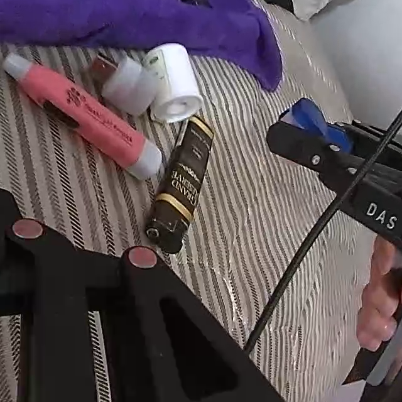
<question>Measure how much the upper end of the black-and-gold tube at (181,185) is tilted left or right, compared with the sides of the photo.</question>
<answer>18° right</answer>
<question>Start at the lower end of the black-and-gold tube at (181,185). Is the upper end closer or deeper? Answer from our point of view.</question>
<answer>deeper</answer>
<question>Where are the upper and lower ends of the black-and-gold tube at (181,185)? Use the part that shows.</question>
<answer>(199,116) and (156,253)</answer>
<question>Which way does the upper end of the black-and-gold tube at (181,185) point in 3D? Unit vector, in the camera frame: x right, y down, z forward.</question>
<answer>[0.20, -0.78, 0.60]</answer>
